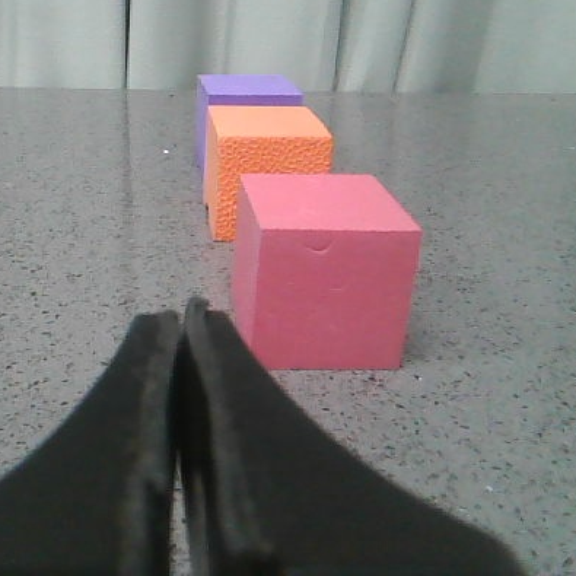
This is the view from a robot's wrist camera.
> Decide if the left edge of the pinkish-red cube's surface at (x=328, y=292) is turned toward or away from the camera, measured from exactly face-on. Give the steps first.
Normal (right, down, forward): (0.15, 0.49, -0.86)
Result: toward
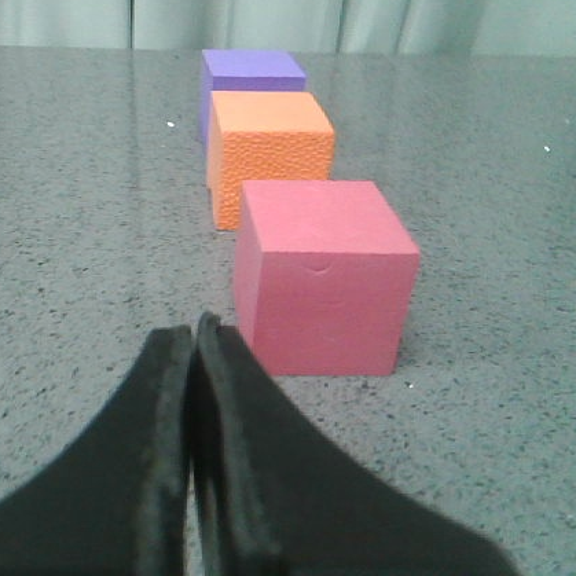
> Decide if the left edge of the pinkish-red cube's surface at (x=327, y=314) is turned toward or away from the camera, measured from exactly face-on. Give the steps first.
Normal (right, down, forward): (0.14, 0.59, -0.80)
Result: toward
